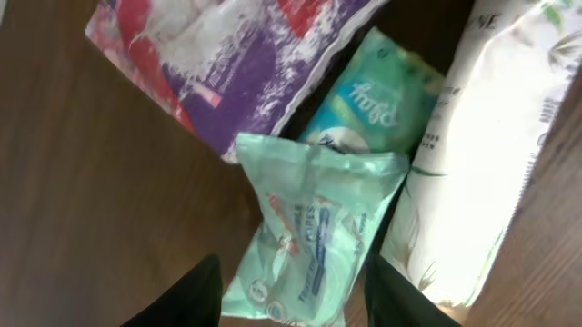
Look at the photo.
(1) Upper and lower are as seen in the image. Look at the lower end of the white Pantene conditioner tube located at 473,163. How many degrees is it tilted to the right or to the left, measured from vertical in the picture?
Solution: Left by 21 deg
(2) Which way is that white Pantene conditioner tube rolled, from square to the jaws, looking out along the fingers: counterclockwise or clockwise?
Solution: CW
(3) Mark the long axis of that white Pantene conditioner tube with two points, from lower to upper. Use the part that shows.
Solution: 421,301 and 534,0
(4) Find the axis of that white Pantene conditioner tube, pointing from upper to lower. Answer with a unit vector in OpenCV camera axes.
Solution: x=-0.27, y=0.95, z=0.15
